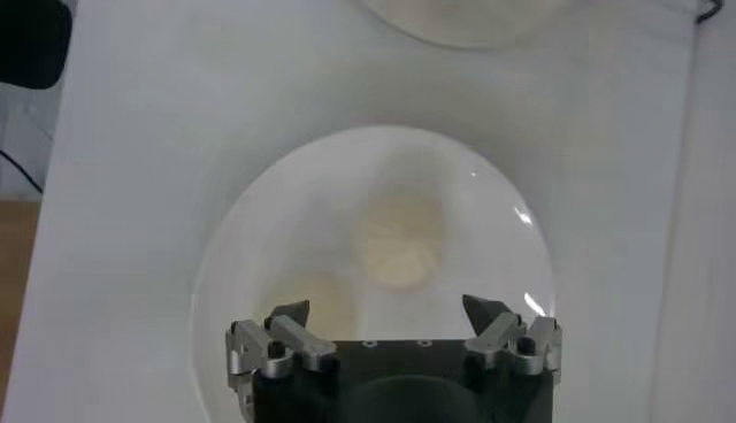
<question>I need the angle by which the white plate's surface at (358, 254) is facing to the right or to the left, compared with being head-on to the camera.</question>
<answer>14 deg right</answer>
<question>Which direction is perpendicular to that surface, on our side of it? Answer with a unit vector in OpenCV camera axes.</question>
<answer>x=0.27, y=0.03, z=-0.96</answer>
